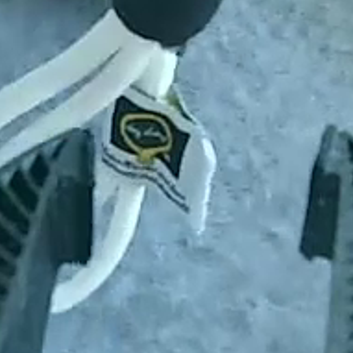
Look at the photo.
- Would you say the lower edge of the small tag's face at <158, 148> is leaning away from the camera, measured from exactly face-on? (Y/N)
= Y
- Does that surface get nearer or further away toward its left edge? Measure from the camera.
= Further away.
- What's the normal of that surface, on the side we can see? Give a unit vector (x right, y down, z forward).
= (-0.34, 0.69, -0.64)
